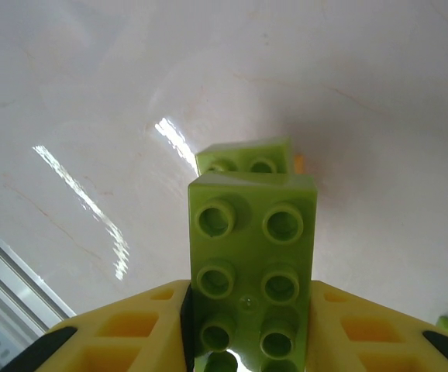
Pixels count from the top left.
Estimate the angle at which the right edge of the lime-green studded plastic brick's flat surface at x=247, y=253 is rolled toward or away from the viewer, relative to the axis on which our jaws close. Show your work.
Normal (right, down, forward): x=-0.18, y=0.22, z=-0.96
Line between the fingertips: x=1.00, y=0.01, z=-0.07
Result: 6° toward

